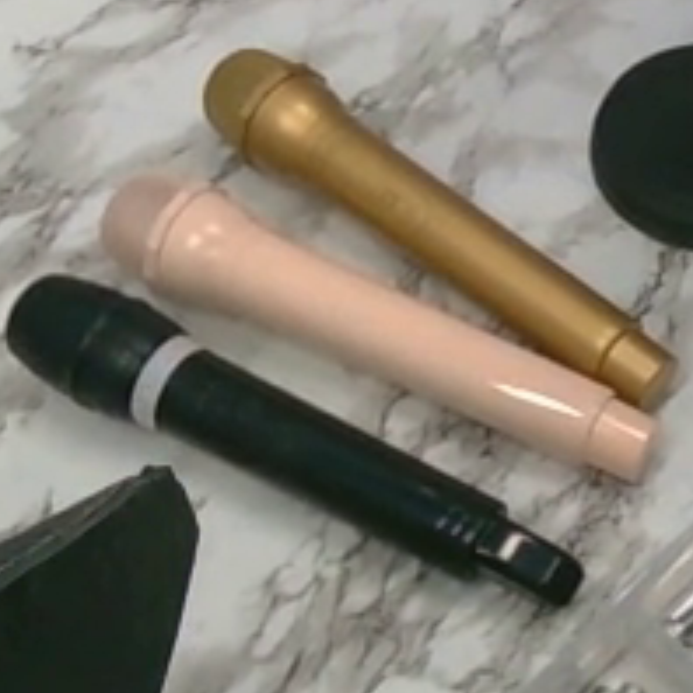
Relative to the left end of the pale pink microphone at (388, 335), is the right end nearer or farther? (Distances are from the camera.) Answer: Nearer.
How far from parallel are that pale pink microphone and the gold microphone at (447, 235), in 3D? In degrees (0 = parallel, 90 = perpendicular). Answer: 13 deg.
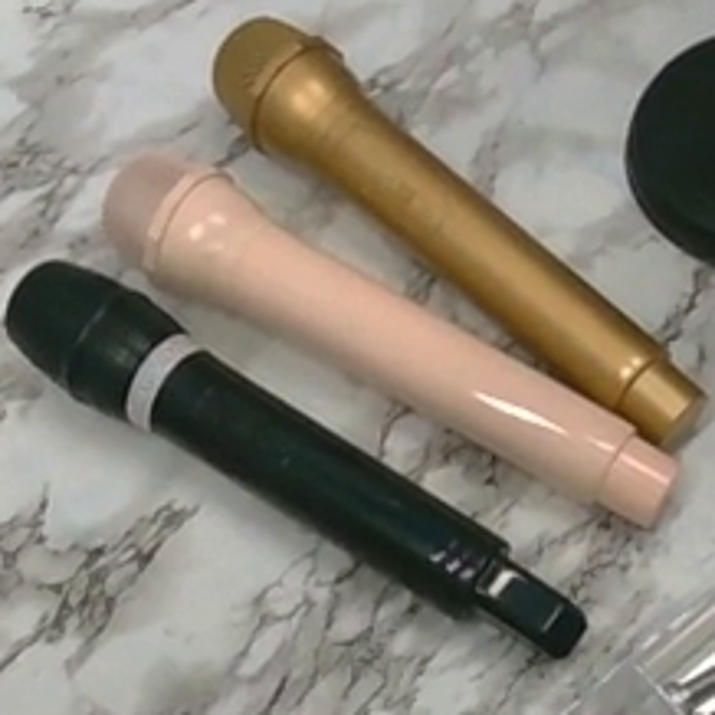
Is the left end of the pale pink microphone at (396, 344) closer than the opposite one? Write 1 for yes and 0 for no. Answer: 0
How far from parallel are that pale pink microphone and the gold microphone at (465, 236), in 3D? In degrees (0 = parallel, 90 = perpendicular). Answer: 12 deg.
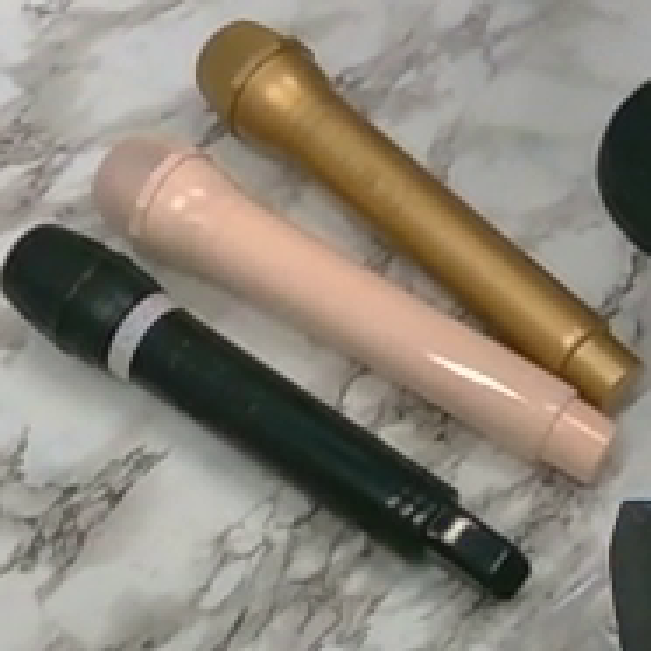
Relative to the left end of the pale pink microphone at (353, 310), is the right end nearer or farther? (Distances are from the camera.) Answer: Nearer.
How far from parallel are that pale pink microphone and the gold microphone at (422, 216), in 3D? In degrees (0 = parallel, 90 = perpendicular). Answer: 12 deg.
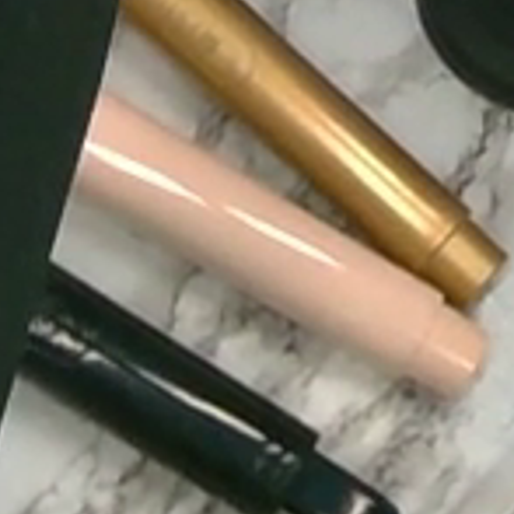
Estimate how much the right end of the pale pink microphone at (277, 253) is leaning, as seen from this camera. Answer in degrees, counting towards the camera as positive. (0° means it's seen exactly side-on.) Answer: 5
